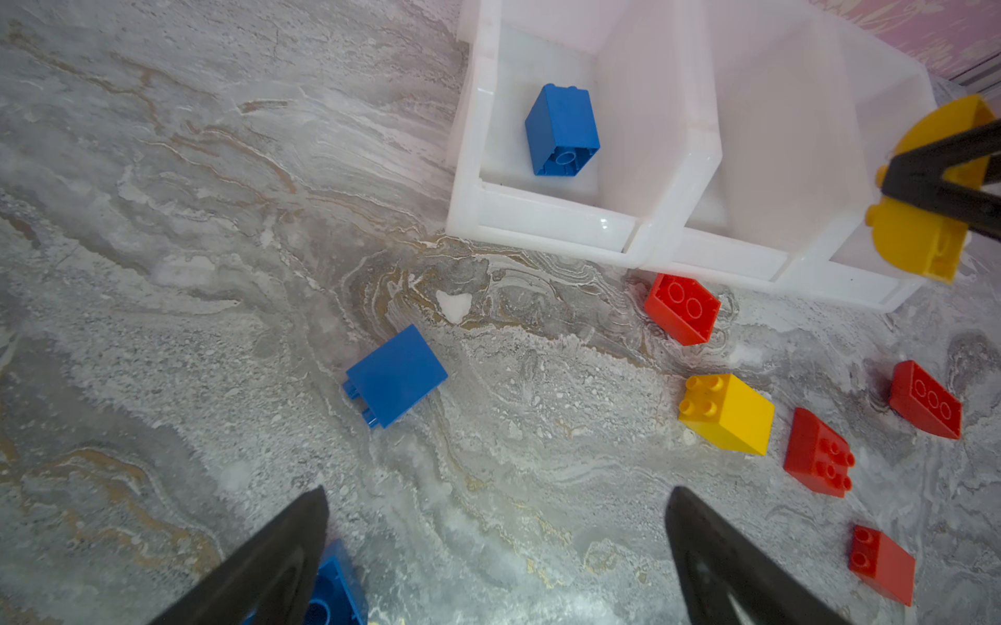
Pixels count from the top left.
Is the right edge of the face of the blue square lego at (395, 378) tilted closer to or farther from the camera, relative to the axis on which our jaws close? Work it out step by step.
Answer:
Normal (right, down, forward): (0.31, -0.19, -0.93)
Line between the fingertips: (1.00, 0.00, 0.02)
Result: Farther from the camera.
